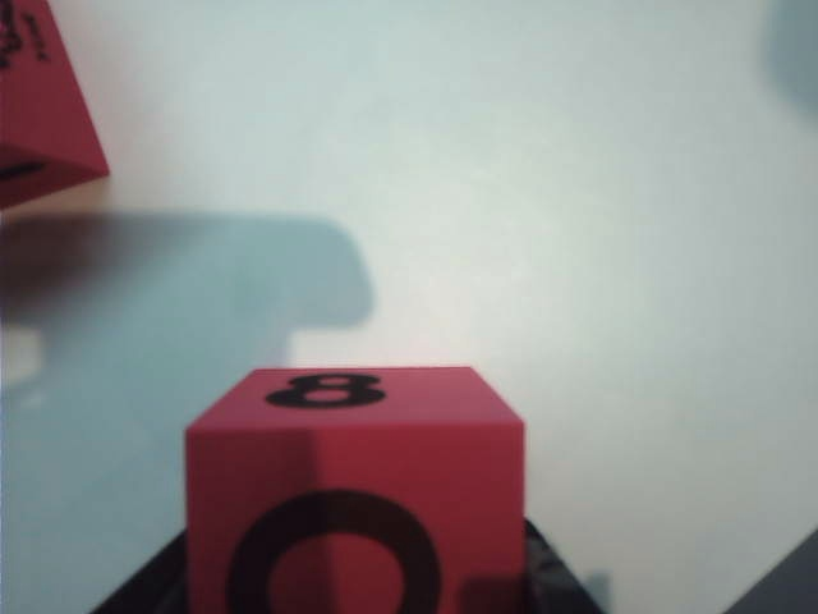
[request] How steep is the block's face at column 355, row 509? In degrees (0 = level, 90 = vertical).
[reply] 2 degrees
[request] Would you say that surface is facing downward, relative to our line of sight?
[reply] yes
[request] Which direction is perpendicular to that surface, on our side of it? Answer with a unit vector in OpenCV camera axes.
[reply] x=0.06, y=0.09, z=-0.99
